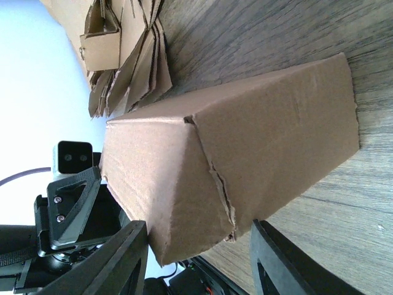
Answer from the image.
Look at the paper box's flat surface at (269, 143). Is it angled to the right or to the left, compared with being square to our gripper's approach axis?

right

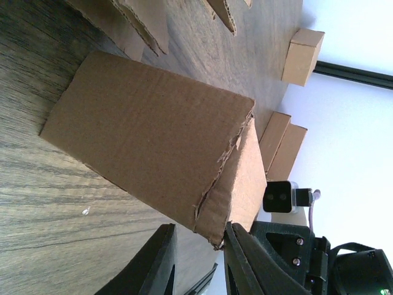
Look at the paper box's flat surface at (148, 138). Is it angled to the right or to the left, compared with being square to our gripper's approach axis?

left

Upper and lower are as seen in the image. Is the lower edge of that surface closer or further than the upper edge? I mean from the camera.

closer

